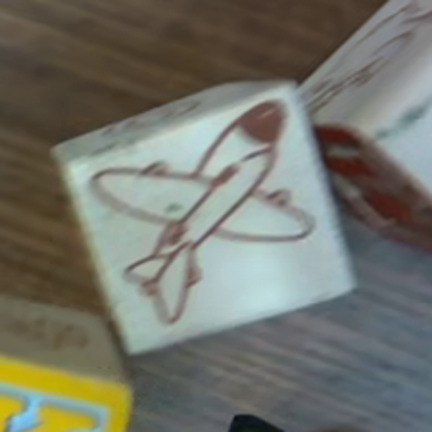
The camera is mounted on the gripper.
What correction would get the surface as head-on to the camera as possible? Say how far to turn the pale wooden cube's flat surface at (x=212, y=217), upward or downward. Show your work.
Normal (right, down, forward): x=0.28, y=0.20, z=-0.94
Result: Turn it 12° up
